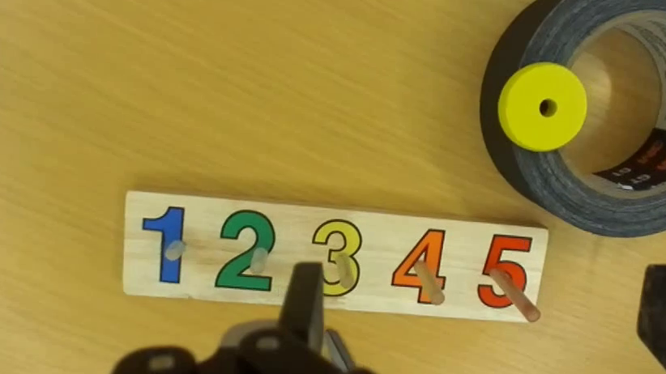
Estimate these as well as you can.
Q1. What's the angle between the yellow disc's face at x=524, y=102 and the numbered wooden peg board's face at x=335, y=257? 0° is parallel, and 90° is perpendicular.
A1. 2°.

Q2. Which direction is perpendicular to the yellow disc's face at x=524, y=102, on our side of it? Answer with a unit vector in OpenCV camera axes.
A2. x=0.02, y=0.17, z=-0.98

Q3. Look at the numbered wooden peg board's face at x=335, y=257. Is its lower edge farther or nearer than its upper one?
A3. Farther.

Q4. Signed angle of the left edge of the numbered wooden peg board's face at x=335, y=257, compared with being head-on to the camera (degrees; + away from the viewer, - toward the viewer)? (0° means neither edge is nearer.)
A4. 0

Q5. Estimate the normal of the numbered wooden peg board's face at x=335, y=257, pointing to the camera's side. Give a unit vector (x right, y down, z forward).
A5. x=0.00, y=0.19, z=-0.98

